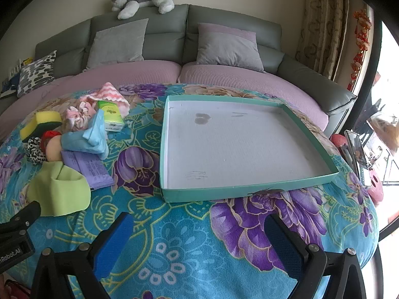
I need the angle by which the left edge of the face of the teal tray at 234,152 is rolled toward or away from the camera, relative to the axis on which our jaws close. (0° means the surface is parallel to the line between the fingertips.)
Toward by 3°
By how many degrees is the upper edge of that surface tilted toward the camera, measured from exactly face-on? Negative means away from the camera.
-47
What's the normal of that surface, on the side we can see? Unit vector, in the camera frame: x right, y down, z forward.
x=0.07, y=-0.72, z=-0.69
